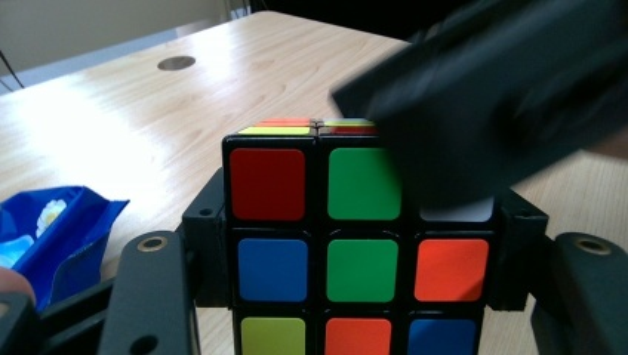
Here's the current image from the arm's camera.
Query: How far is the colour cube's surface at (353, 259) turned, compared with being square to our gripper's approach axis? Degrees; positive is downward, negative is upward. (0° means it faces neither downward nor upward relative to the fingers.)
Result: -5
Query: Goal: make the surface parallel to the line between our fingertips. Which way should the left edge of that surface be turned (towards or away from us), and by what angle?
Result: Turn it 2° towards us
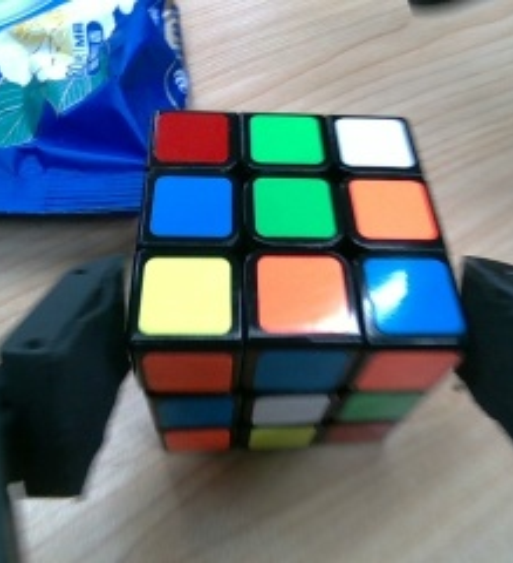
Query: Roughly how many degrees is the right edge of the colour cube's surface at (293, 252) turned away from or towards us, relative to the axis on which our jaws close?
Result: 3° away
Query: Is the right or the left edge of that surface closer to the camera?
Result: Left
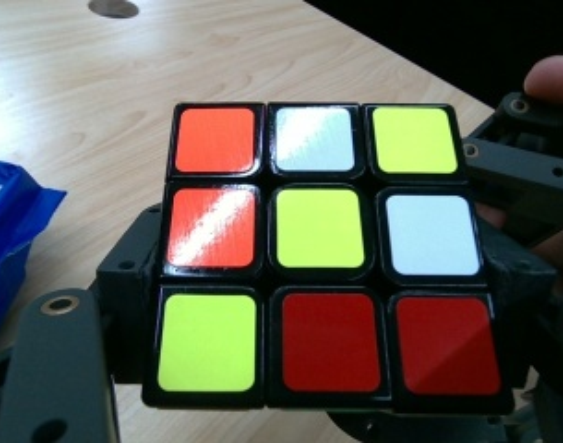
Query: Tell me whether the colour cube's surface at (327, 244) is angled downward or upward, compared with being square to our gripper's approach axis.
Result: Up
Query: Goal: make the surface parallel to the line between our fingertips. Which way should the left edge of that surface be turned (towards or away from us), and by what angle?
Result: Turn it 2° towards us
